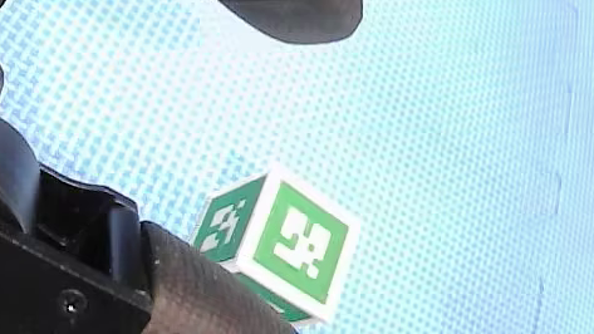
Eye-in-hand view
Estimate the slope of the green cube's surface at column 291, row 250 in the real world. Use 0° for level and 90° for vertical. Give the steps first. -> Normal (right, down, forward): x=0.63, y=-0.25, z=-0.74
Up: x=0.62, y=-0.29, z=-0.73
Result: 2 degrees
